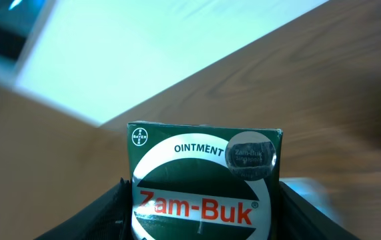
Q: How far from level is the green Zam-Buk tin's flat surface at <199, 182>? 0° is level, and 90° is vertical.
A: 43 deg.
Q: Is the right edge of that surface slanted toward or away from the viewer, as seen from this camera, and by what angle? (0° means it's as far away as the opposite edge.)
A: Toward the viewer by 10 deg.
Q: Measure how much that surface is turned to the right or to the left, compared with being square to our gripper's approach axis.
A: To the left by 10 deg.
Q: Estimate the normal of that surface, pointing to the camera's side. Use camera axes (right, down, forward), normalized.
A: x=-0.22, y=-0.06, z=-0.97
